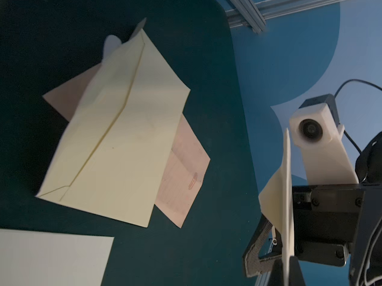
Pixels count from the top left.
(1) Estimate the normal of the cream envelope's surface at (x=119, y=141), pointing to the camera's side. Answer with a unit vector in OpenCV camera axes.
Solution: [0.81, -0.12, -0.57]
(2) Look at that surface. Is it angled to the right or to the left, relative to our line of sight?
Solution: to the right
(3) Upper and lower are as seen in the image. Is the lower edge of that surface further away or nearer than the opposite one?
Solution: nearer
